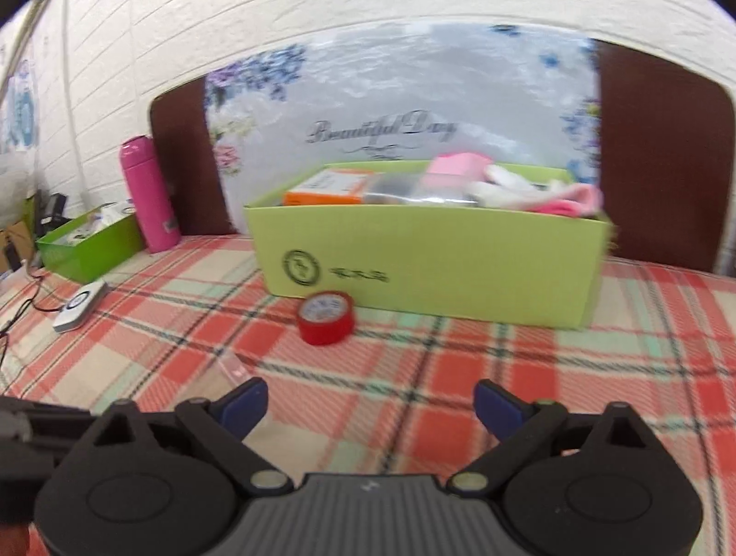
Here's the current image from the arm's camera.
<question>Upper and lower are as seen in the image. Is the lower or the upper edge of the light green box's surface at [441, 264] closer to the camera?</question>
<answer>upper</answer>
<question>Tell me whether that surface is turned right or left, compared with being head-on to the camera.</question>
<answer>left</answer>
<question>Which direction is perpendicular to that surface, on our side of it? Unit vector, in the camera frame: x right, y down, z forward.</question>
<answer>(-0.34, 0.53, -0.78)</answer>
